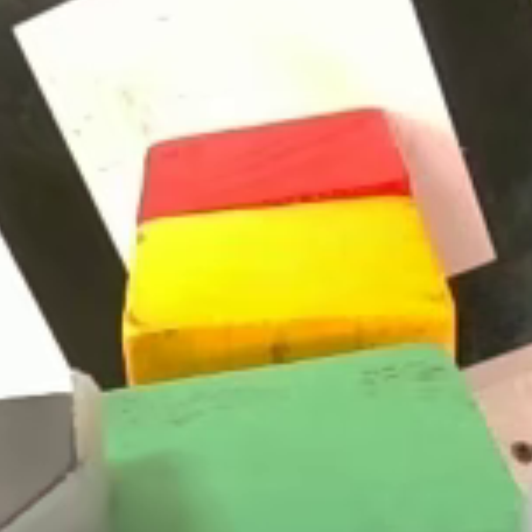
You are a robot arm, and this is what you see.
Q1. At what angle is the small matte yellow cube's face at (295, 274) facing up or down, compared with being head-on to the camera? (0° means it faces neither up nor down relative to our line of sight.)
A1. Up by 66°.

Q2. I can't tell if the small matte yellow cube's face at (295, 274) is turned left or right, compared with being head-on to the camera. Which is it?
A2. Left.

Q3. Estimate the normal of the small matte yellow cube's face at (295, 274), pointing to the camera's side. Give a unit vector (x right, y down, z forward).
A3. x=-0.11, y=-0.91, z=-0.40

